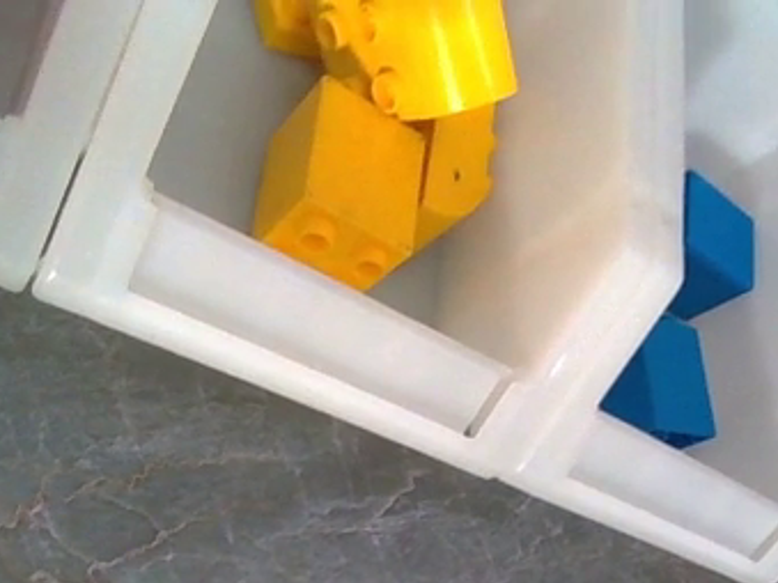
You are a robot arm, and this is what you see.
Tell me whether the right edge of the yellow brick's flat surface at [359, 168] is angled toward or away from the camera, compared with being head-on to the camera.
Away.
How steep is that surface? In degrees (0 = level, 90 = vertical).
2 degrees.
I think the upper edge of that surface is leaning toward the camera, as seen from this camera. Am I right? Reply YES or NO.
NO
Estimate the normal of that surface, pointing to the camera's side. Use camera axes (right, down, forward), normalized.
[0.54, -0.39, -0.74]
